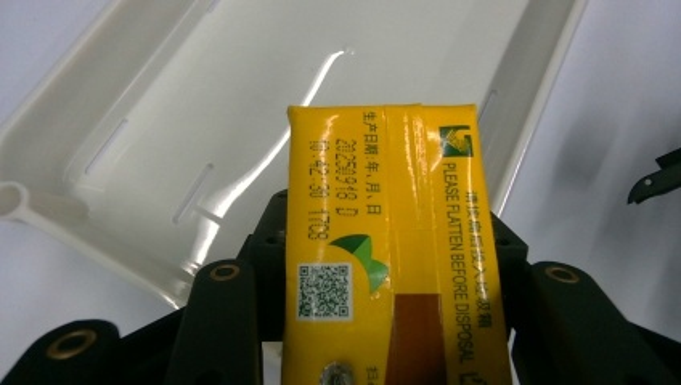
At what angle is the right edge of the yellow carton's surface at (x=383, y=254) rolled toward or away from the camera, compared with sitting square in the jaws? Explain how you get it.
Normal (right, down, forward): [0.01, -0.21, -0.98]
Line between the fingertips: [1.00, 0.00, 0.00]
Result: 1° away
